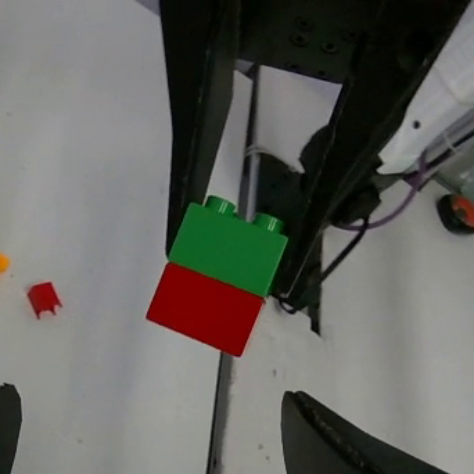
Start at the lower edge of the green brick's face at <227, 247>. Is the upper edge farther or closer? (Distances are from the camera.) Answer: Farther
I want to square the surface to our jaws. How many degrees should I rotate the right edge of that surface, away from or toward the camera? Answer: Turn it 9° away from the camera
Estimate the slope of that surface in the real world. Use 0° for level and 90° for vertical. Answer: 47°
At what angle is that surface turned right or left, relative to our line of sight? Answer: 3° left
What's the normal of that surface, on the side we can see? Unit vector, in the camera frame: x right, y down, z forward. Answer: x=-0.04, y=-0.19, z=-0.98
